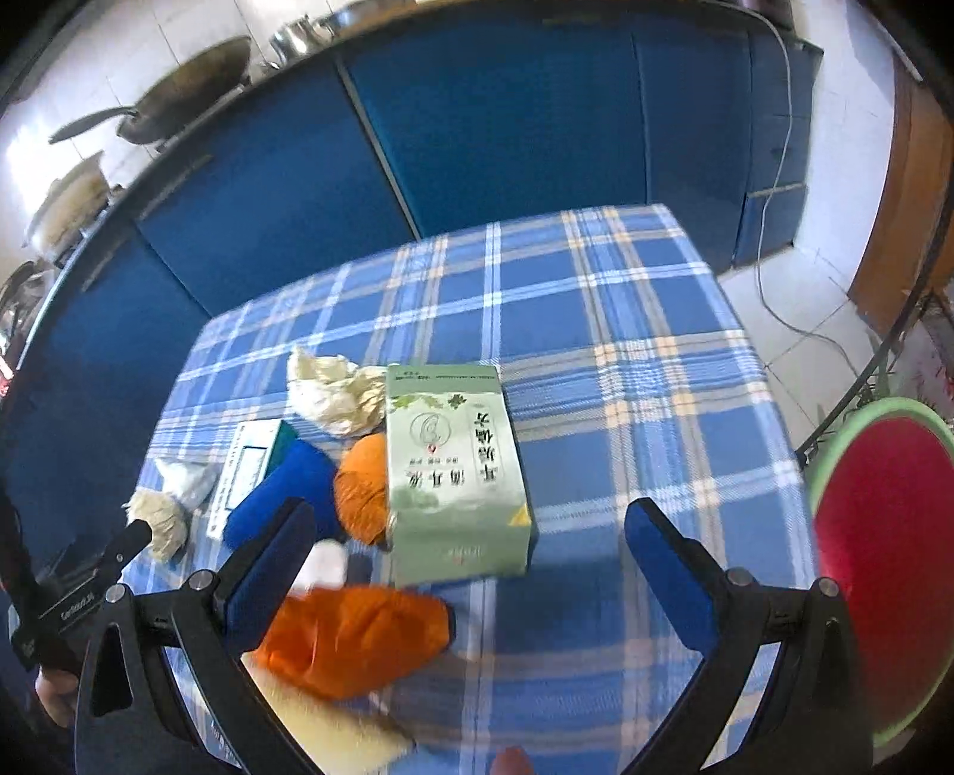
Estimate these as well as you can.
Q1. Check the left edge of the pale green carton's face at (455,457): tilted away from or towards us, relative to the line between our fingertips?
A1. towards

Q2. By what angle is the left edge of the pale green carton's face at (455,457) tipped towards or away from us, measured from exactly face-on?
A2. 11° towards

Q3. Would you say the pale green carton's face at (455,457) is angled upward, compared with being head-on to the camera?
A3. yes

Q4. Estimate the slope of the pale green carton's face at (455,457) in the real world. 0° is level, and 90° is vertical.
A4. 29°

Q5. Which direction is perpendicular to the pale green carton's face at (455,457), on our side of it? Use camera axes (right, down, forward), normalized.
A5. (0.22, -0.62, -0.75)

